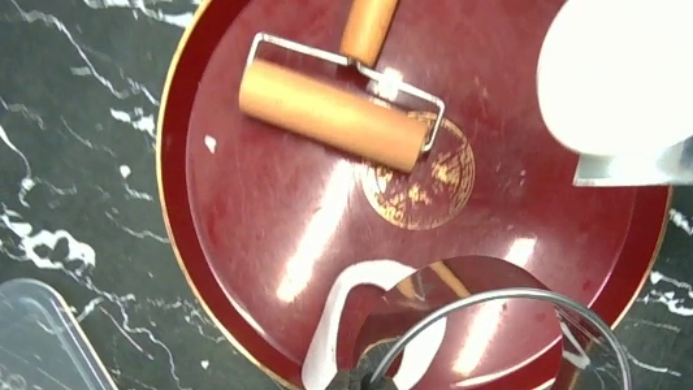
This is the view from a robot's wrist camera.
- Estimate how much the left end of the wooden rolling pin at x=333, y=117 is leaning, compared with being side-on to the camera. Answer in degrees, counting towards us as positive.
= -5
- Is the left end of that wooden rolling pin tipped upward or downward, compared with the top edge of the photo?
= Upward
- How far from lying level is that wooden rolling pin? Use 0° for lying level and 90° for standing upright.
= 0 degrees
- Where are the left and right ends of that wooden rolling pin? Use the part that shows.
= x=241, y=83 and x=421, y=150
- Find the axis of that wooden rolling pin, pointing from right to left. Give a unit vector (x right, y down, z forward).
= (-0.94, -0.33, 0.02)
